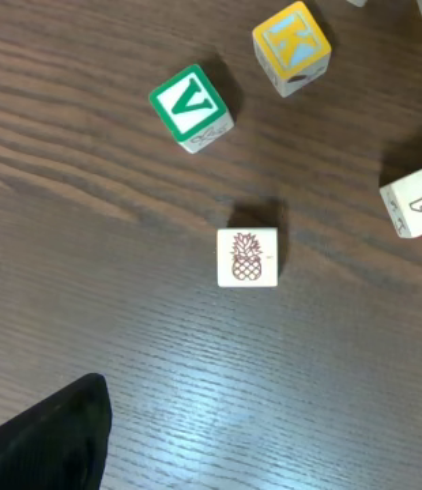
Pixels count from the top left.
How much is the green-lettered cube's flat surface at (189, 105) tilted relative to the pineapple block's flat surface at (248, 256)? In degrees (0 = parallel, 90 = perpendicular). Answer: 1°
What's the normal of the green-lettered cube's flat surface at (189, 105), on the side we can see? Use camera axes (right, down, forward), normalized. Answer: [-0.17, 0.03, -0.98]
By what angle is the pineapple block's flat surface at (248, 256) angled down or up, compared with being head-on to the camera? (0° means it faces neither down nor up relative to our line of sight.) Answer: Down by 4°
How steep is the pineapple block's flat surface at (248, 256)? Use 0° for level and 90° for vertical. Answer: 1°
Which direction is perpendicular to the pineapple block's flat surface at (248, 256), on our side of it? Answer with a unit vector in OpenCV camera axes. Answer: [-0.17, 0.05, -0.98]
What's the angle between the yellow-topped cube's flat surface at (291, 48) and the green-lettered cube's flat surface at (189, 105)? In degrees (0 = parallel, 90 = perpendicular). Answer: 2°
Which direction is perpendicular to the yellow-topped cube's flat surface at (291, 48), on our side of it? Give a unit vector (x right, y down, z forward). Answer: [-0.14, 0.05, -0.99]
